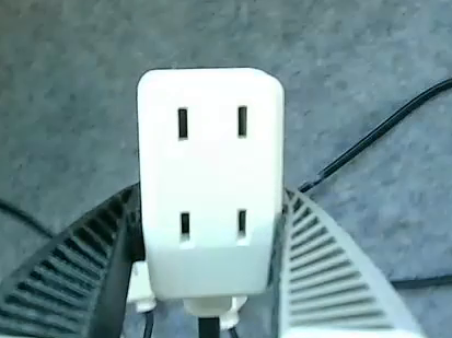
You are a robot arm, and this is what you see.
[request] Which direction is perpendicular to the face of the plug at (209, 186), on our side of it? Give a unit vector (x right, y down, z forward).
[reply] (0.03, 0.36, -0.93)
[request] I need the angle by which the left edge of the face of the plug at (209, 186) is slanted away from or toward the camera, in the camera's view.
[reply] 0°
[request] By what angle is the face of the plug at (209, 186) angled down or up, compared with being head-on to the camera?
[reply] Down by 23°
